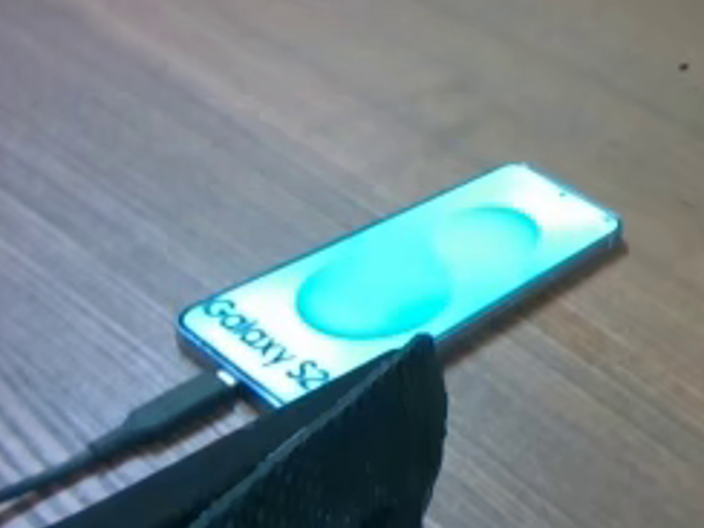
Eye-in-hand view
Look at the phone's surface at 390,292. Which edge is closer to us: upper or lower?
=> Lower.
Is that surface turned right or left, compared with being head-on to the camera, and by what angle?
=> Left by 2°.
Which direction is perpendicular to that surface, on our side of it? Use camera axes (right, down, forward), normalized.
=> x=-0.03, y=-0.79, z=-0.61
